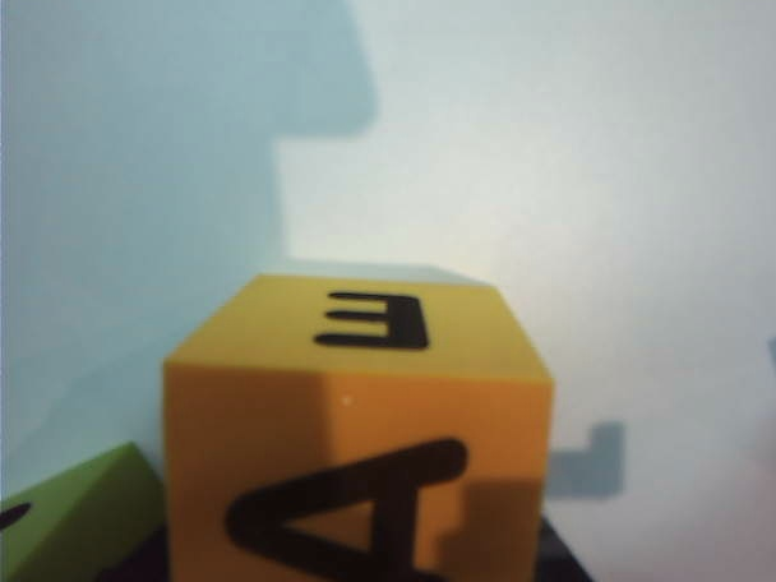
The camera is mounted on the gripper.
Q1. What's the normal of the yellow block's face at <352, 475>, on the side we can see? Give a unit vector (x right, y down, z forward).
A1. x=-0.04, y=0.27, z=-0.96

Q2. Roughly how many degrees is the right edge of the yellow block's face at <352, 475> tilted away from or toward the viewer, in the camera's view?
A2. 6 degrees toward

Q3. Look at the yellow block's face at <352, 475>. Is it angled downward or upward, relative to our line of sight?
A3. down

